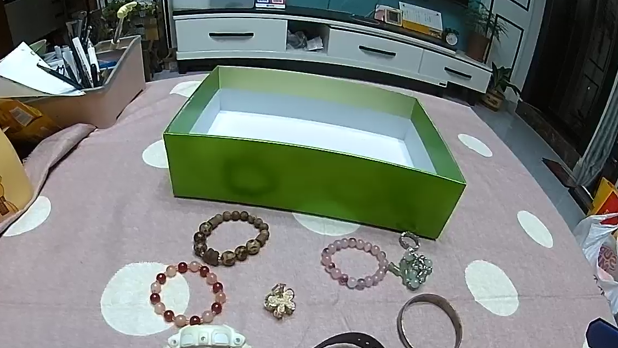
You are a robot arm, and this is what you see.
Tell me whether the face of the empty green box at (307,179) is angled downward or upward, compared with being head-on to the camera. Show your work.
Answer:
Normal (right, down, forward): x=-0.03, y=0.58, z=-0.81
Result: downward
